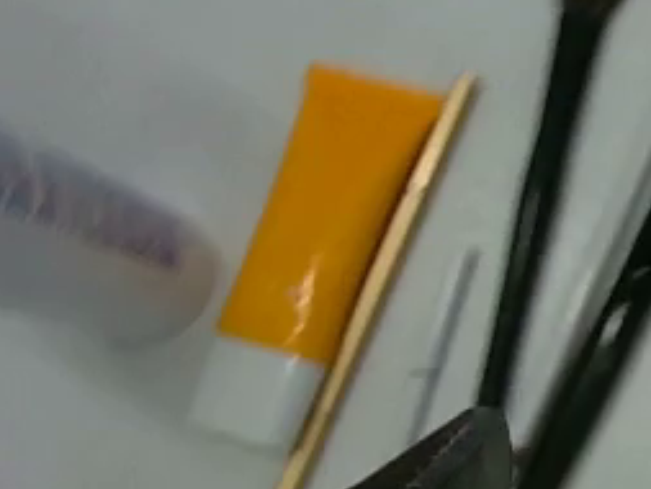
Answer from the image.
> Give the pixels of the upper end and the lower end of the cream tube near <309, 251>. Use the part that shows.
<380, 70> and <236, 437>
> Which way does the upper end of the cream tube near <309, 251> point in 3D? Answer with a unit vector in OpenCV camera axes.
x=0.35, y=-0.93, z=0.09
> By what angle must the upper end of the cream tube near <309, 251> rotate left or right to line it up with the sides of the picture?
turn it 21° left
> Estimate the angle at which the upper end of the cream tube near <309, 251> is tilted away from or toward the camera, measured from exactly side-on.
5° away from the camera
